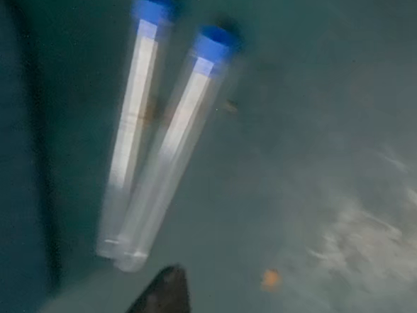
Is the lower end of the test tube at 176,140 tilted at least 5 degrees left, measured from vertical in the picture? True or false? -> True
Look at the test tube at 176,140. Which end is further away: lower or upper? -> Lower
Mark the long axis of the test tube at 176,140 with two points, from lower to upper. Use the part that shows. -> 122,270 and 223,29
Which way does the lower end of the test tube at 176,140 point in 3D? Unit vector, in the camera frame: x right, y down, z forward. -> [-0.33, 0.69, 0.64]
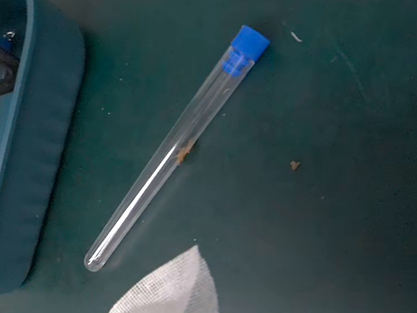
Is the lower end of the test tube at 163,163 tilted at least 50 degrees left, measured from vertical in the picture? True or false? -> False
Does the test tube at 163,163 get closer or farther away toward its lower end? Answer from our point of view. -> Farther away
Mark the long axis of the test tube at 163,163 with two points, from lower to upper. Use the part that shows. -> 87,268 and 257,32
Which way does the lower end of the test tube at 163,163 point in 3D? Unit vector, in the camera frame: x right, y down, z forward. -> [-0.60, 0.79, 0.13]
